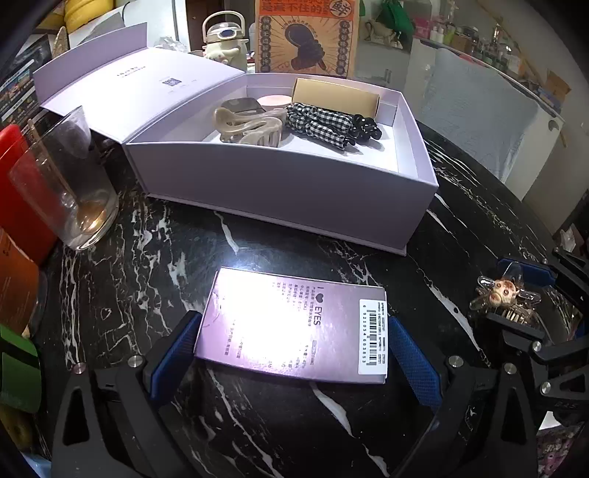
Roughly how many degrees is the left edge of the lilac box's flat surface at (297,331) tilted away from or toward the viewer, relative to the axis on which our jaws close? away from the viewer by 1°
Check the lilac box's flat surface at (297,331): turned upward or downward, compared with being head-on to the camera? upward
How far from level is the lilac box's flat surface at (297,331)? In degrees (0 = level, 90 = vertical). 1°
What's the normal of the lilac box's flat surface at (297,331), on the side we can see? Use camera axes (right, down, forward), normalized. x=0.00, y=-0.63, z=-0.78
